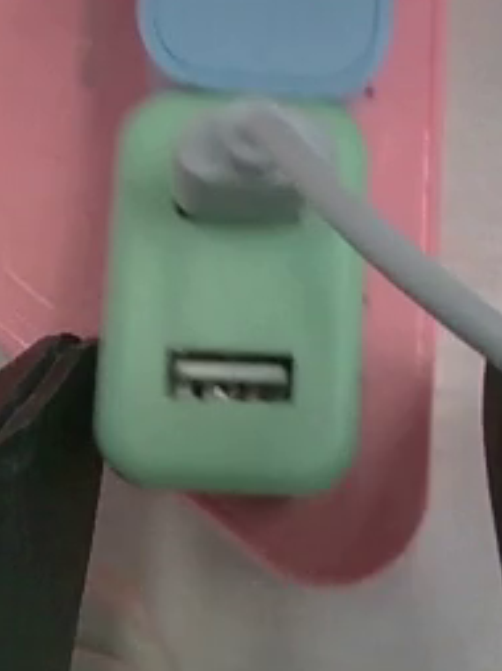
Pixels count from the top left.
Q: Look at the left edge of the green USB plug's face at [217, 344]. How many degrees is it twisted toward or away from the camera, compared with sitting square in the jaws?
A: 1 degree away from the camera.
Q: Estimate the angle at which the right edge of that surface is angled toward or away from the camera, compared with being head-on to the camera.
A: 4 degrees toward the camera.
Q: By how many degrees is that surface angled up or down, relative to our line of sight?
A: 1 degree down.
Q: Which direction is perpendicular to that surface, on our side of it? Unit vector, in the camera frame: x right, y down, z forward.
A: [-0.04, 0.02, -1.00]
